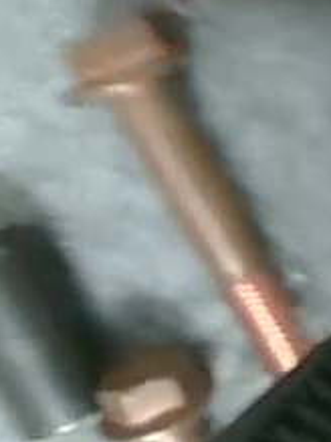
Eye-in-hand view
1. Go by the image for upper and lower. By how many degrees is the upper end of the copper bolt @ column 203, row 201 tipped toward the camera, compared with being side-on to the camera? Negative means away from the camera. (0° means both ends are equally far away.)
15
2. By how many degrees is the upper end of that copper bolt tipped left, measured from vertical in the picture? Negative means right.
30
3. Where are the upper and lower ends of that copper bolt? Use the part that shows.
column 103, row 30 and column 297, row 364
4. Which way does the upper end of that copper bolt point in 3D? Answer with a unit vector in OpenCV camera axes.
(-0.48, -0.84, -0.24)
